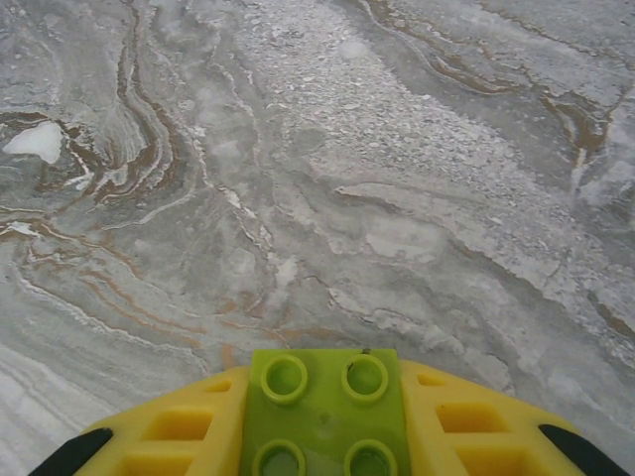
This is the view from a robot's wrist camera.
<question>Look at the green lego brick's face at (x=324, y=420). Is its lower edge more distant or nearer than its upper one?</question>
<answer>Nearer.</answer>
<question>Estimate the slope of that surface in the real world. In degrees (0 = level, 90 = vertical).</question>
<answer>6 deg.</answer>
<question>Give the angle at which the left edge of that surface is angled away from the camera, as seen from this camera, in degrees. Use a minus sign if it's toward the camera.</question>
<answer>1</answer>
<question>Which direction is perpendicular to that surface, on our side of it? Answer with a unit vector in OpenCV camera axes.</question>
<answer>[-0.03, -0.57, -0.82]</answer>
